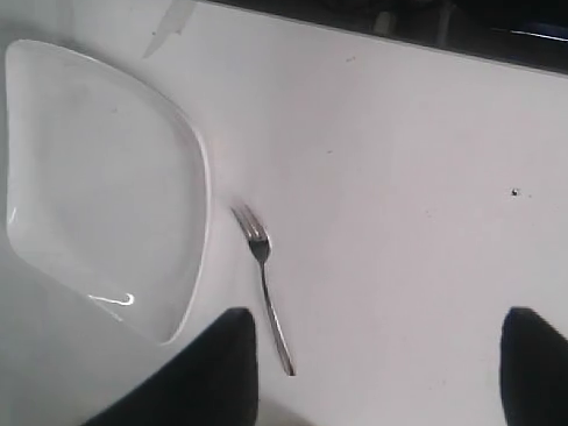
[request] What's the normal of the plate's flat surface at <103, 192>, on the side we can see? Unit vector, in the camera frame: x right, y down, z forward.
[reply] x=-0.61, y=0.29, z=-0.74
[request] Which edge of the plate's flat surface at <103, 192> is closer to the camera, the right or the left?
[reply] the right edge
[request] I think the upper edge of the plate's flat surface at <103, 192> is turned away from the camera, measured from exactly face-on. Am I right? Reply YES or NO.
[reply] NO
